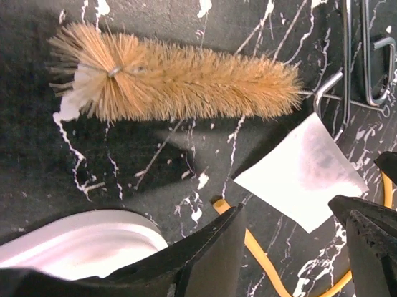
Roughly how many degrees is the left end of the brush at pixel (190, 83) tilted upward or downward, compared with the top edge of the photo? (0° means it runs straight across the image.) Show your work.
Ends: left (50, 70); right (302, 93)
Result: 5° upward

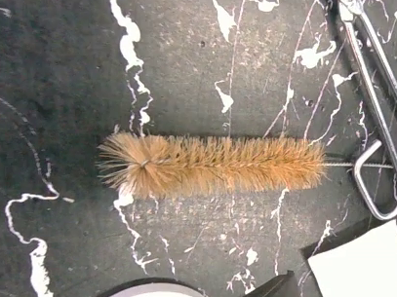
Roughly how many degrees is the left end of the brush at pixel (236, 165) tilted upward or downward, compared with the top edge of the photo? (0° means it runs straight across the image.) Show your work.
Ends: left (99, 169); right (351, 162)
Result: 2° downward

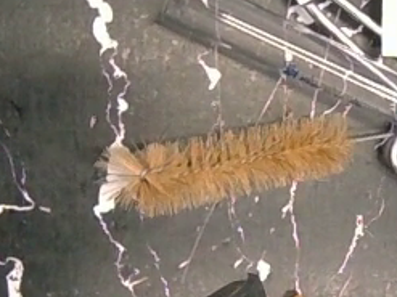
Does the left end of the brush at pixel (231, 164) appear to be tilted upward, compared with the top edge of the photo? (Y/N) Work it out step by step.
Ends: left (100, 194); right (351, 138)
Result: N

